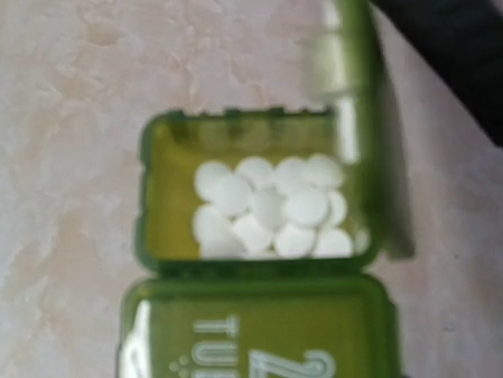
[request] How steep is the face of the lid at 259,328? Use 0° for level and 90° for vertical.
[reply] 16°
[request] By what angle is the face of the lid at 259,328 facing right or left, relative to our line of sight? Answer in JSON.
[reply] {"direction": "left", "degrees": 7}
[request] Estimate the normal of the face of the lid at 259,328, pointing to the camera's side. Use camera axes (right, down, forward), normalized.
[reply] (-0.14, -0.34, -0.93)
